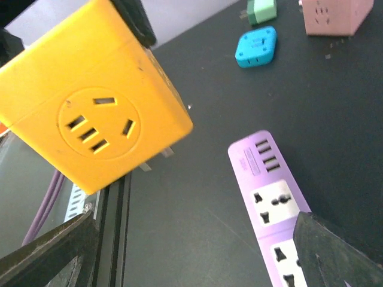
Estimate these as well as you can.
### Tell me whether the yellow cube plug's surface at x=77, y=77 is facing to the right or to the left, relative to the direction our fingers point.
To the right

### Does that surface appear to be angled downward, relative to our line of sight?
Yes

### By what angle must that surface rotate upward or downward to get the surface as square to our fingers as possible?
Turn it 3° upward

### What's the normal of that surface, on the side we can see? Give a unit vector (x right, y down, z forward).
x=0.18, y=0.47, z=-0.86

